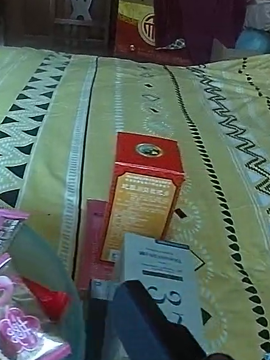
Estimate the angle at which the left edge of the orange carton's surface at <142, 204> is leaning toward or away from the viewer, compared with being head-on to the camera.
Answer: Toward by 2°
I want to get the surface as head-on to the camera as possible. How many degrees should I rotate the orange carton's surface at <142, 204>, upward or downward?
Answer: Turn it up by 35°
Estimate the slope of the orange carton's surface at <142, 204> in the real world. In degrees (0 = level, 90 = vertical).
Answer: 90°
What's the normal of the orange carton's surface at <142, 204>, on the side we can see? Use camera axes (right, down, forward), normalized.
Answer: [0.01, 0.51, -0.86]
